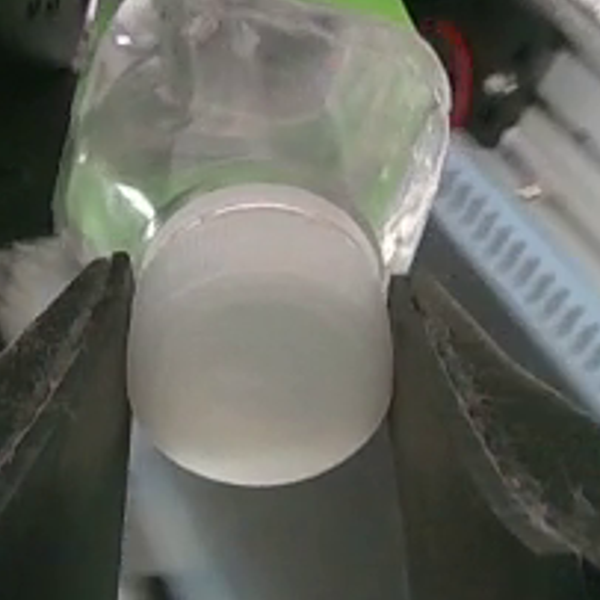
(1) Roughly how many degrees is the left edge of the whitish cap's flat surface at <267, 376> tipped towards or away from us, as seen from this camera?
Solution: Towards us by 1 degree.
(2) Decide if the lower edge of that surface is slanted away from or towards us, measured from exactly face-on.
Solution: Away from us.
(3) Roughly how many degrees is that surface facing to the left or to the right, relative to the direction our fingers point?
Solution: To the right by 2 degrees.
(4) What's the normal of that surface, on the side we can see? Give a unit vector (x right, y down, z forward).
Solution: [0.05, 0.49, -0.87]
